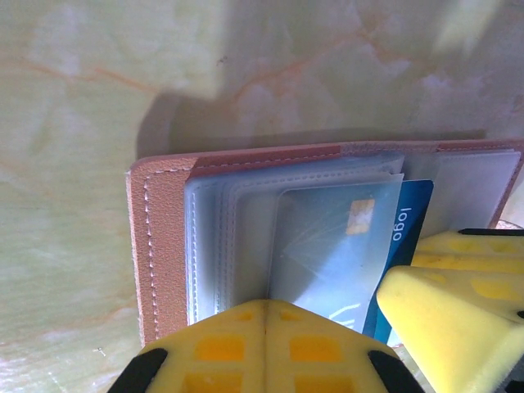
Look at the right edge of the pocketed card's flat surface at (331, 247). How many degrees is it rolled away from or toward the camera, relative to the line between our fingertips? away from the camera by 23°
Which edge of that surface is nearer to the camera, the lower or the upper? the upper edge
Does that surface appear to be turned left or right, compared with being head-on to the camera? right
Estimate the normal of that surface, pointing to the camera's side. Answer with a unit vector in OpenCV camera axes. (0.37, 0.38, -0.85)
